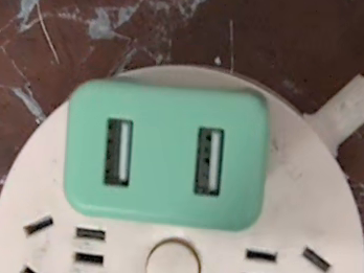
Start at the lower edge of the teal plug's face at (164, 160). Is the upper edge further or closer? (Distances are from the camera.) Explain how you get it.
Normal (right, down, forward): x=-0.11, y=0.12, z=-0.99
Result: closer
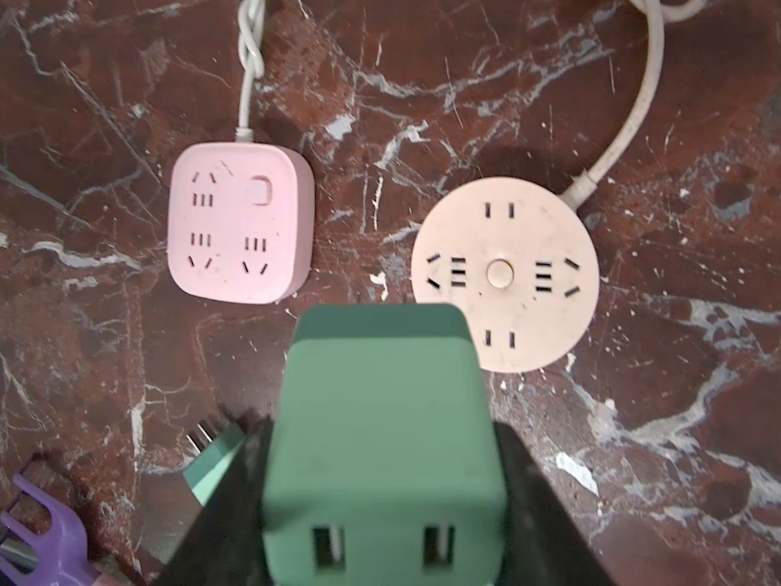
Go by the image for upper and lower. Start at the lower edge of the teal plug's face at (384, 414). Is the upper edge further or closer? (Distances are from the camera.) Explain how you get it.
Normal (right, down, forward): x=-0.01, y=-0.77, z=-0.64
Result: further
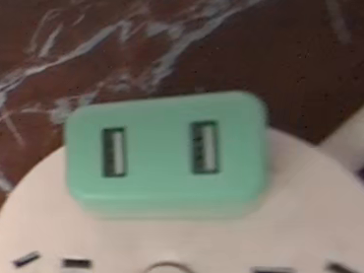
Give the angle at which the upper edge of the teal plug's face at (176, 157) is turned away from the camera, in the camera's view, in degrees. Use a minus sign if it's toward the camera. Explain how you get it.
Normal (right, down, forward): x=-0.02, y=-0.14, z=-0.99
Result: 7
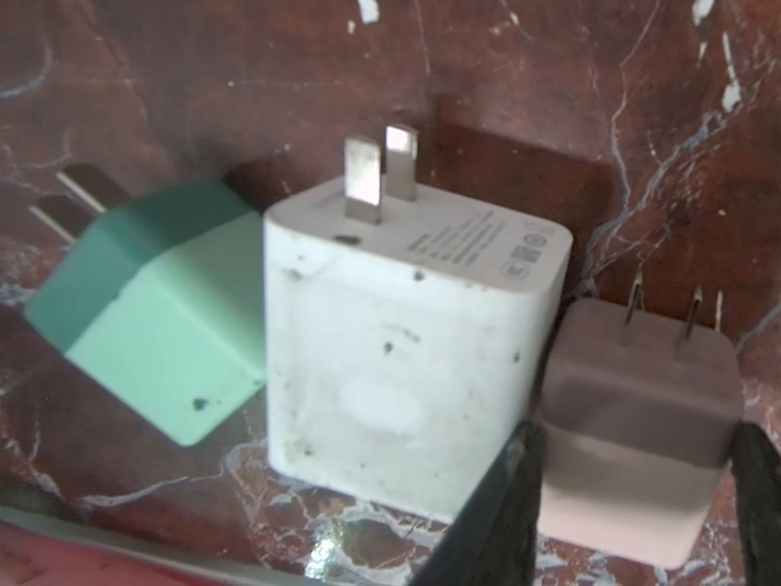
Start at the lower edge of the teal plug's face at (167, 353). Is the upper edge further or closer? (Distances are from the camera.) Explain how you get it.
Normal (right, down, forward): x=-0.47, y=0.50, z=-0.73
Result: closer
